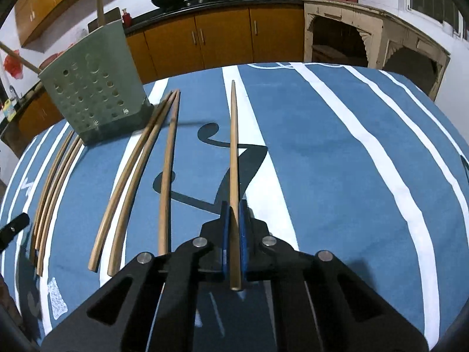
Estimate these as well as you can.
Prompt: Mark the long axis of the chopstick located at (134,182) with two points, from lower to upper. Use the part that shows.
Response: (112,276) and (174,93)

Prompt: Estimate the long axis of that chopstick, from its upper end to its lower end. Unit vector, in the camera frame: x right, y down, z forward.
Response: [-0.01, 0.82, -0.57]

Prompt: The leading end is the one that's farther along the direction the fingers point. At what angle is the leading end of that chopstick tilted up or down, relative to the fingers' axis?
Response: up by 35 degrees

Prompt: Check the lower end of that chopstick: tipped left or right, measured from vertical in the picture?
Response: left

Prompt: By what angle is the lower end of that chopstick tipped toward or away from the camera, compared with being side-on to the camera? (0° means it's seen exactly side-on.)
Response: toward the camera by 36 degrees

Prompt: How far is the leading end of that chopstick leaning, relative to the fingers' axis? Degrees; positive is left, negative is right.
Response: -1

